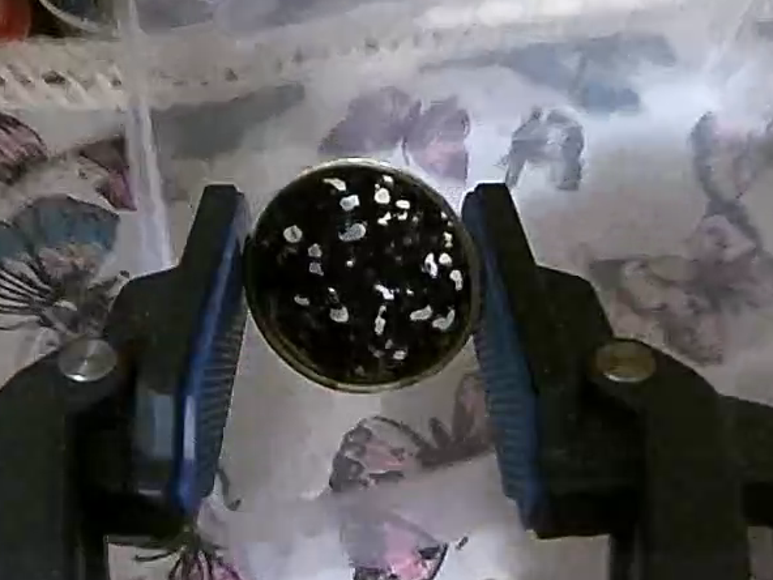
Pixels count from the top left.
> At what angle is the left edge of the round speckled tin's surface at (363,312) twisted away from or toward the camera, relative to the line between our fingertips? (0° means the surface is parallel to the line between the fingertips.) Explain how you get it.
Normal (right, down, forward): [-0.04, 0.21, -0.98]
Line between the fingertips: [1.00, 0.00, 0.05]
Result: 5 degrees away from the camera
